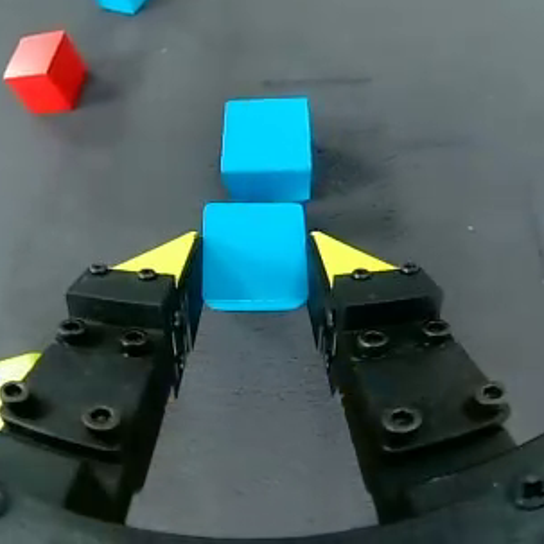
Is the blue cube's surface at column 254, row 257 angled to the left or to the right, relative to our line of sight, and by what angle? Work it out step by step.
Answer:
Normal (right, down, forward): [0.04, -0.19, -0.98]
Result: 0 deg
